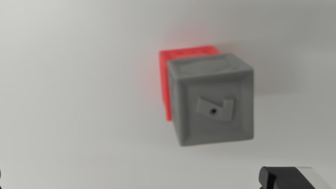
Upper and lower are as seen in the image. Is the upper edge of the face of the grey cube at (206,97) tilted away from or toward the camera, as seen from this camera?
Toward.
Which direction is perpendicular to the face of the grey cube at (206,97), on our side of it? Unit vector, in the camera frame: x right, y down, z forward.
[0.06, 0.30, -0.95]
